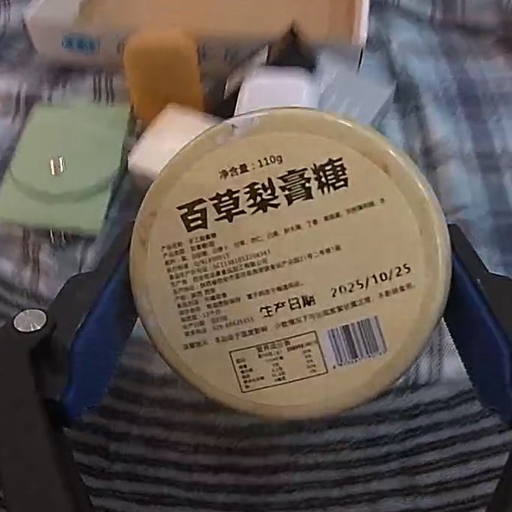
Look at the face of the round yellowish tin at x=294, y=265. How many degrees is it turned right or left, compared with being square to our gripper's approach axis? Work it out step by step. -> Normal (right, down, forward): x=-0.16, y=-0.04, z=-0.99
Fingers: x=0.06, y=-0.55, z=0.83
Result: left by 7°
